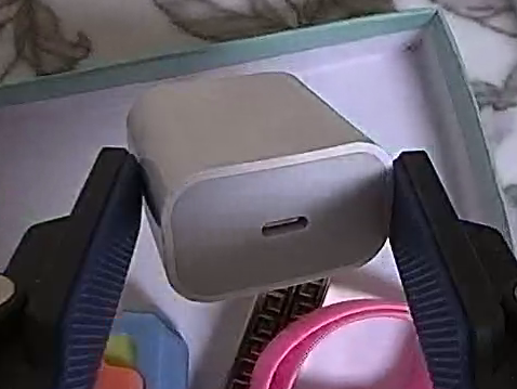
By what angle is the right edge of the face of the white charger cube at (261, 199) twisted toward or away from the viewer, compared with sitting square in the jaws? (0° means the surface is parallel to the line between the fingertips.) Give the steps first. Normal (right, down, forward): (0.14, 0.45, -0.88)
Line between the fingertips: (1.00, 0.00, 0.01)
Result: away by 8°
